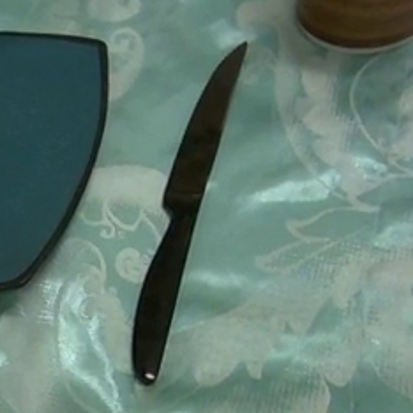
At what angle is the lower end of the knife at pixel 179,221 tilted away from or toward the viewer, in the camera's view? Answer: 38 degrees toward the viewer
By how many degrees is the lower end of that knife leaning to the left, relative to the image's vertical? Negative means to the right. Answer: 15
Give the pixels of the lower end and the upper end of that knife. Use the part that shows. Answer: 134,381 and 229,41
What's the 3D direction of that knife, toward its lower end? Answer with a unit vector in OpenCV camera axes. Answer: [-0.17, 0.78, -0.60]
